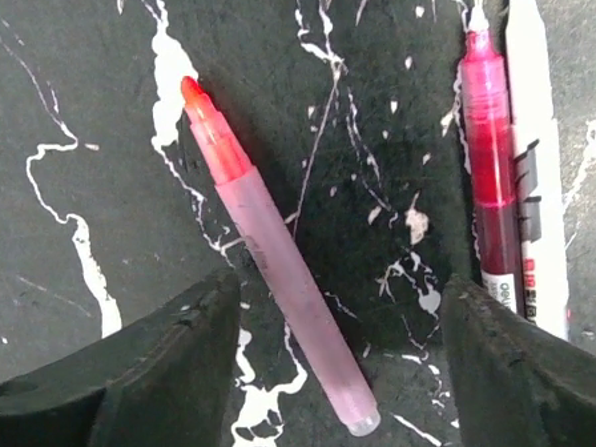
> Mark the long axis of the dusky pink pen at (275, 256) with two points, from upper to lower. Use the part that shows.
(184, 78) and (367, 434)
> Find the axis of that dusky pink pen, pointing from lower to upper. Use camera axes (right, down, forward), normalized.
(-0.42, -0.87, -0.25)
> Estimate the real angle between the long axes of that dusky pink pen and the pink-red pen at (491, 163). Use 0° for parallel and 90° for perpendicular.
14 degrees
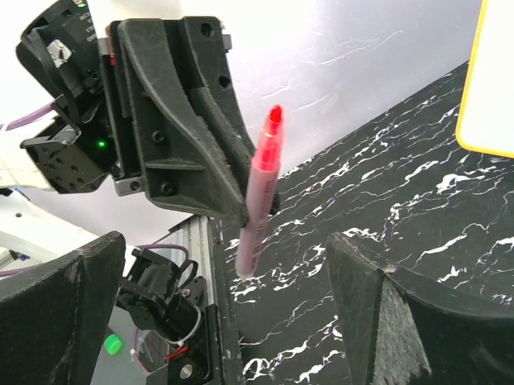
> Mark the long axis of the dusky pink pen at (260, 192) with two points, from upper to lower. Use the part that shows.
(277, 105) and (244, 278)
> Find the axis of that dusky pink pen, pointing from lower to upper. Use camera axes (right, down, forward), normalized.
(0.13, -0.71, -0.69)
